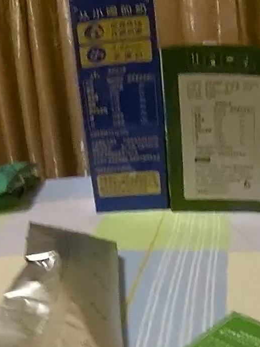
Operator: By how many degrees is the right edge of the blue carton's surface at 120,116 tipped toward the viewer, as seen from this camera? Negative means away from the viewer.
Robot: 8
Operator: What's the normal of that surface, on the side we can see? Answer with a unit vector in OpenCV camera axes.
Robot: x=-0.12, y=0.26, z=-0.96
